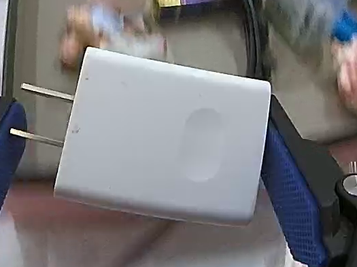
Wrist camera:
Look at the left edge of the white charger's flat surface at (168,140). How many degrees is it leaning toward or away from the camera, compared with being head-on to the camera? Toward the camera by 6°.
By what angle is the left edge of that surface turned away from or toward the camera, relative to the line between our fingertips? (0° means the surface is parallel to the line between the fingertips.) 0°.
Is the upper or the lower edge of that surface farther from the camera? The upper edge.
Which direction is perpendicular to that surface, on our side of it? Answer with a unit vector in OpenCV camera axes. (0.12, -0.20, -0.97)
